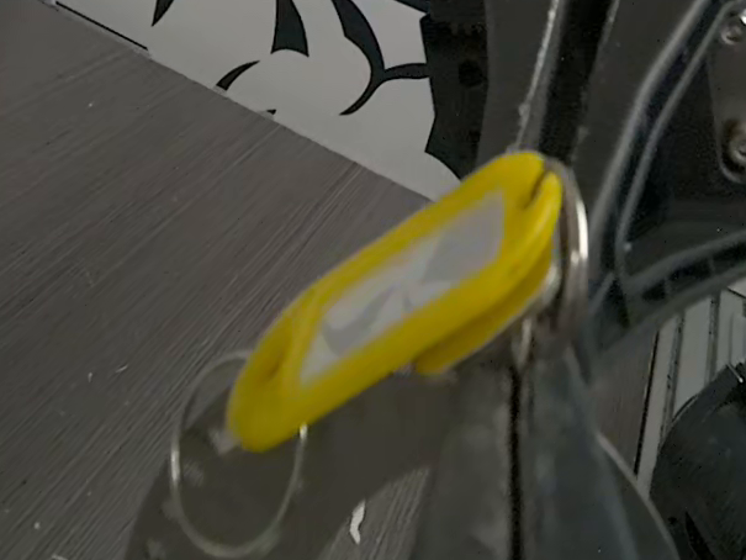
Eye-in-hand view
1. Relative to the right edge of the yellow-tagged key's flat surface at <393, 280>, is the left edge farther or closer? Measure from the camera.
Farther.
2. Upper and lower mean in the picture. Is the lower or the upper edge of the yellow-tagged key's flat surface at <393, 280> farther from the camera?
The upper edge.
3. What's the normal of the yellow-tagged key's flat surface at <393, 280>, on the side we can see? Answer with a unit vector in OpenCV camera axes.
[-0.57, -0.62, -0.54]
